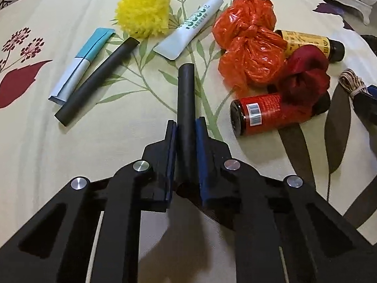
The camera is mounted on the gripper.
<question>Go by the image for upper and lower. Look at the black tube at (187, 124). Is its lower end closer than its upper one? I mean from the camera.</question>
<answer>yes</answer>
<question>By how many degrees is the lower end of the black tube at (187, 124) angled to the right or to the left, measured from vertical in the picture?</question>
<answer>to the right by 1°</answer>
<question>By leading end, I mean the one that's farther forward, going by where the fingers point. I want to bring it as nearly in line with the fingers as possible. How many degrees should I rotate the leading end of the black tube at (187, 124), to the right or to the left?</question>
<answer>turn it to the right by 1°</answer>
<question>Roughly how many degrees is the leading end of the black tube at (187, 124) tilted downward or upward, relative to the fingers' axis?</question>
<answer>upward by 32°</answer>
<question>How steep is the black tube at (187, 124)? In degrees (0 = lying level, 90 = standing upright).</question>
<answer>3°</answer>
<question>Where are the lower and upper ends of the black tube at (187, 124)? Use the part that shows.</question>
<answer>(188, 185) and (185, 63)</answer>
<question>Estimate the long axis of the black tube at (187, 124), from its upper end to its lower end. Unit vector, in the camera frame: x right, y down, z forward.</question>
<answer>x=0.02, y=0.91, z=-0.40</answer>
